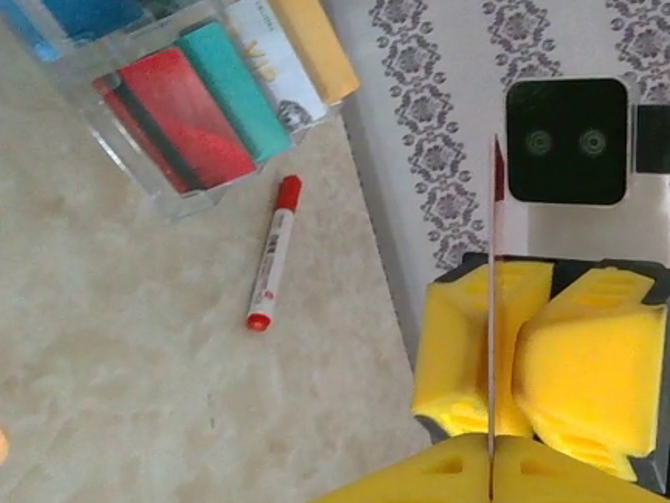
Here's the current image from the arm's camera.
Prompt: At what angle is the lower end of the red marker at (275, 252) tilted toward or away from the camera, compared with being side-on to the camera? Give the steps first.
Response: Ends: lower (255, 331); upper (294, 175)
Axis, upper to lower (right, down, forward): [-0.12, 0.77, -0.62]
Result: 38° toward.

